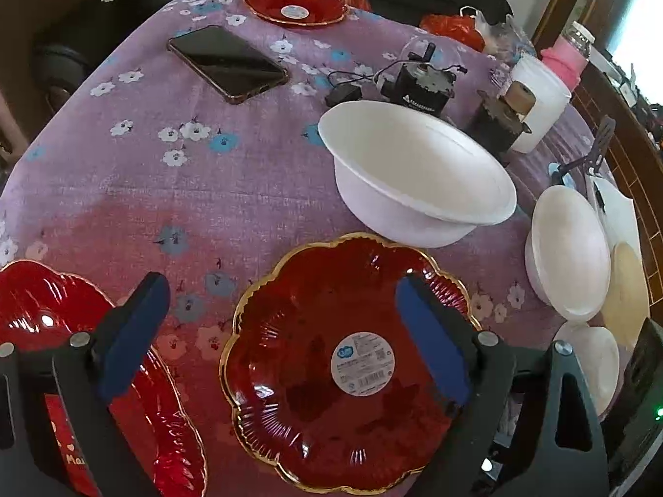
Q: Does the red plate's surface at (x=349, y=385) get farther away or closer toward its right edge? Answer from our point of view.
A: Farther away.
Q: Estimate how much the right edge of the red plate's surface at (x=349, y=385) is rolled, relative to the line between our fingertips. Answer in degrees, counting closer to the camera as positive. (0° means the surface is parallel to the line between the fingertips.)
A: -6
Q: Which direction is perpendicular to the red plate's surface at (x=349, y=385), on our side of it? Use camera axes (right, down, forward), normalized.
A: (0.25, -0.38, -0.89)
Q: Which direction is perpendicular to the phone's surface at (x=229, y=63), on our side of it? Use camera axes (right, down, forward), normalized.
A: (0.26, -0.37, -0.89)
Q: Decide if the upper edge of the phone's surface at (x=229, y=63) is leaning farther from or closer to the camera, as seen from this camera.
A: Farther.
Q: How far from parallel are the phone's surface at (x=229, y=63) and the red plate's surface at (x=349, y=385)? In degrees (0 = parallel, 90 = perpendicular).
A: 1°.
